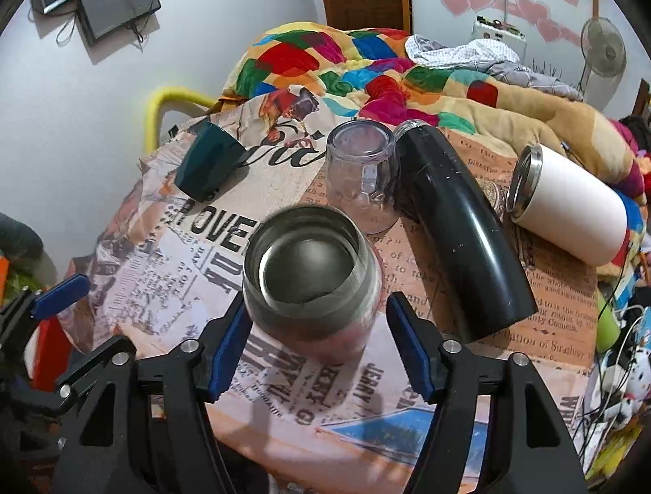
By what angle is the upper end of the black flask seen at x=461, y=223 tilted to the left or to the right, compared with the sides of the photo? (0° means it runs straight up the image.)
Left by 27°

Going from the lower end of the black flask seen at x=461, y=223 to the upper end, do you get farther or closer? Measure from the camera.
Farther

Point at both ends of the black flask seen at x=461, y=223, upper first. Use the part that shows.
x=400, y=125 and x=505, y=329

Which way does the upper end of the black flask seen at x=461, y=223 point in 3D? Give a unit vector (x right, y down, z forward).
(-0.16, -0.84, 0.52)

